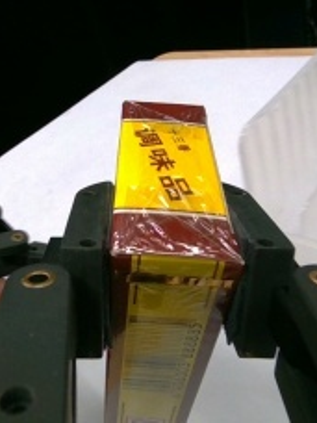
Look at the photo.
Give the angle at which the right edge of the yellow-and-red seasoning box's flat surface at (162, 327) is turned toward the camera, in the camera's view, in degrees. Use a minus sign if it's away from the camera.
-4
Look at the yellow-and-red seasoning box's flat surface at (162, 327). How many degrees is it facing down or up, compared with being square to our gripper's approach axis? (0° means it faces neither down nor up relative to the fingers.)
18 degrees down
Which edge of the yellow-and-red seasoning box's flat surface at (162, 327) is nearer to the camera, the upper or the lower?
upper
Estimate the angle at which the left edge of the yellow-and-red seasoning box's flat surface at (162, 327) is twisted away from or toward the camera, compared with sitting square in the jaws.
2 degrees away
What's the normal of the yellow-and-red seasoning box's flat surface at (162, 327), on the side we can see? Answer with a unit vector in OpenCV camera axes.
x=0.04, y=0.61, z=-0.79
